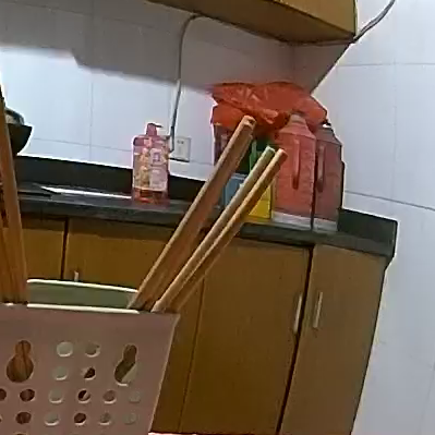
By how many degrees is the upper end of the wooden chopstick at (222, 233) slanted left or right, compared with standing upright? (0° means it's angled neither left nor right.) 29 degrees right
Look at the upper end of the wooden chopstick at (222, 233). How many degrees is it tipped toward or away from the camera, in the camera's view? 2 degrees away
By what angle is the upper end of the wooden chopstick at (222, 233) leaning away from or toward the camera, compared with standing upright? 6 degrees away
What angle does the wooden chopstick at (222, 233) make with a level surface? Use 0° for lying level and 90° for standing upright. 61 degrees
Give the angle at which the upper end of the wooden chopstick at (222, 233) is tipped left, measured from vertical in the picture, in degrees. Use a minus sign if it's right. -36
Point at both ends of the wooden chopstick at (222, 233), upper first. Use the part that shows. (281, 150) and (159, 316)
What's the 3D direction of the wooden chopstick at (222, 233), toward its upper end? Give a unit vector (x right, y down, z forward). x=0.62, y=-0.79, z=0.05
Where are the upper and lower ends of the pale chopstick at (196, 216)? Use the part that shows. (251, 118) and (136, 312)
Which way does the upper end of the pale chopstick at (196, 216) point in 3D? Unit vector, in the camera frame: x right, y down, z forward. x=0.55, y=-0.84, z=0.02
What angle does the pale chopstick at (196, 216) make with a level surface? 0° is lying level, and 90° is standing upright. 66 degrees
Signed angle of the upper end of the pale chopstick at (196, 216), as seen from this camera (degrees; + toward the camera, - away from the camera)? 0
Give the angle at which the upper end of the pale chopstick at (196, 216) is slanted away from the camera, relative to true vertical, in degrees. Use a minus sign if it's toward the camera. 2
